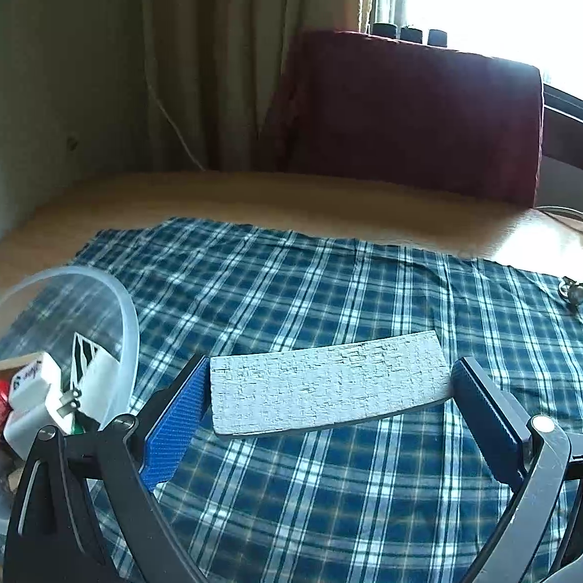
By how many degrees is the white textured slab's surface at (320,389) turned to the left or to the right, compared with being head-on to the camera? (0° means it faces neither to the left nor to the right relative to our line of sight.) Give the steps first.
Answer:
Normal (right, down, forward): (-0.08, -0.61, -0.79)
Result: 1° to the left.
